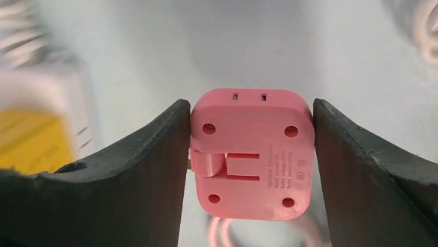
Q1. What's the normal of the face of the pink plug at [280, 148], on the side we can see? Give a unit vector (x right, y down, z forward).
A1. (-0.16, 0.49, -0.86)

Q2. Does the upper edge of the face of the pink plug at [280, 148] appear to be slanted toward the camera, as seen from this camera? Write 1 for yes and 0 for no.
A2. 1

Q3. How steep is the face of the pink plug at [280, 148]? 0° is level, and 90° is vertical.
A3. 12°.

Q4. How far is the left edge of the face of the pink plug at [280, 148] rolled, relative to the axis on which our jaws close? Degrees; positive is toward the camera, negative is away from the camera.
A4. -4

